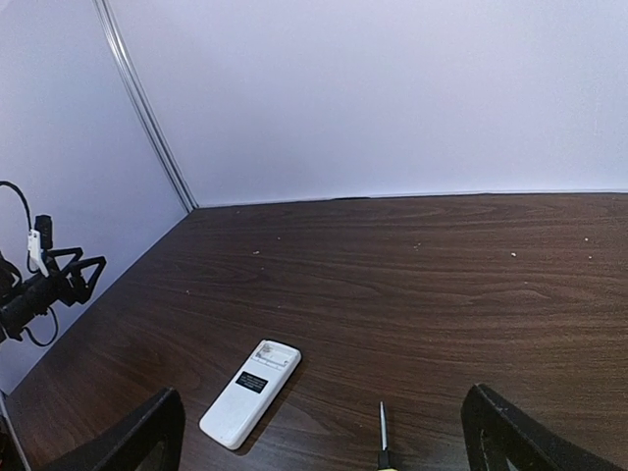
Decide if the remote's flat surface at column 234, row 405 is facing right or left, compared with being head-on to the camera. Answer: Left
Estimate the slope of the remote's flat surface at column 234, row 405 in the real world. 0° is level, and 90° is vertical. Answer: 1 degree
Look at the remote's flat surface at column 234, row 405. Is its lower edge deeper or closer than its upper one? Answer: Closer
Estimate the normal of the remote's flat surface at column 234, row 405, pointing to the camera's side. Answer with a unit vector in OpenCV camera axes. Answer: [-0.29, -0.81, -0.50]
